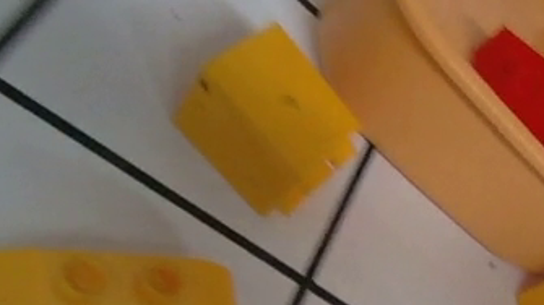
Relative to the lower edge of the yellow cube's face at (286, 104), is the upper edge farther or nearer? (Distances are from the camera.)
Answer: farther
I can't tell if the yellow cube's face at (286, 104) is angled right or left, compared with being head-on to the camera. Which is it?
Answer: right
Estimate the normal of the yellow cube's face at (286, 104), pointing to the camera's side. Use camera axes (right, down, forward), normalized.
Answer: x=0.37, y=-0.44, z=-0.82
